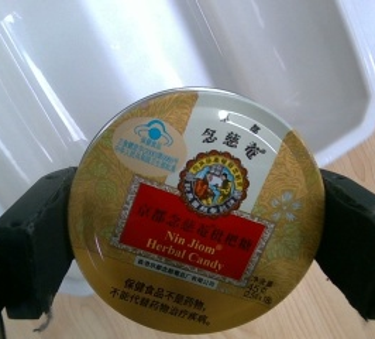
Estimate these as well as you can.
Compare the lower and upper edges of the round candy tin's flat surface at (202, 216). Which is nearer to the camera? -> upper
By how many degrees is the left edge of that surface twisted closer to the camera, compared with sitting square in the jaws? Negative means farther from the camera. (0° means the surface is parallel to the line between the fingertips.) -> 2
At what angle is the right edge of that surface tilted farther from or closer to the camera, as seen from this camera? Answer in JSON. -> {"direction": "farther", "degrees": 9}
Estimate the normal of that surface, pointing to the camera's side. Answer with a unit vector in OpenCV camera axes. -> x=0.11, y=0.21, z=-0.97
